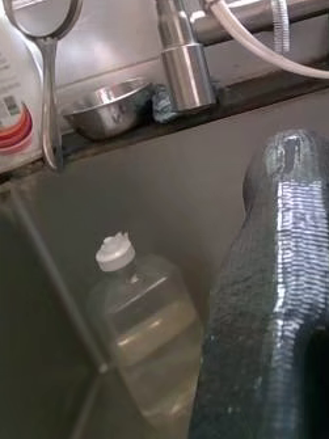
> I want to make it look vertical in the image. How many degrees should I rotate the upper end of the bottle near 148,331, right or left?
turn it 19° right
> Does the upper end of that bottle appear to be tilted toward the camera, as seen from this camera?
yes
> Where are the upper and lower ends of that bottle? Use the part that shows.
116,234 and 184,437
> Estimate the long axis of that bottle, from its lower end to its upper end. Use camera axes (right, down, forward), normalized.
(-0.29, -0.90, -0.33)
